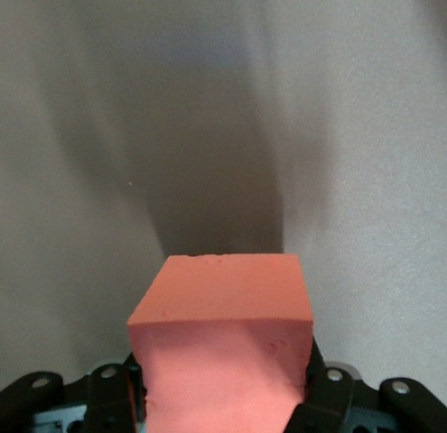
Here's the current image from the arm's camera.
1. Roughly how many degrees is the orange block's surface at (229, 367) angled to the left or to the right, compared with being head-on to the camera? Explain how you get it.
Normal (right, down, forward): x=-0.07, y=0.26, z=-0.96
Result: 3° to the left
